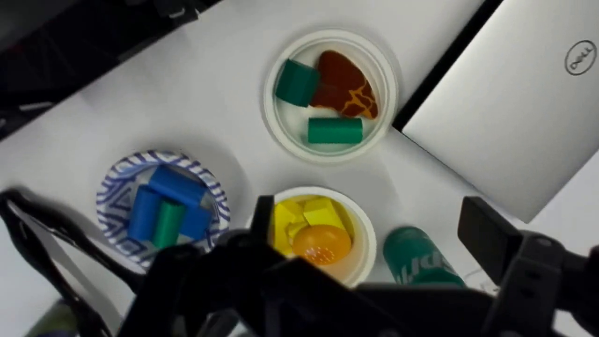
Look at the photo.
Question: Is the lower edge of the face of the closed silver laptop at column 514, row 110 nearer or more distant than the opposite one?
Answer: more distant

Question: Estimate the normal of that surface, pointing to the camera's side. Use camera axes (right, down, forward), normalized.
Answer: x=0.04, y=0.33, z=-0.94

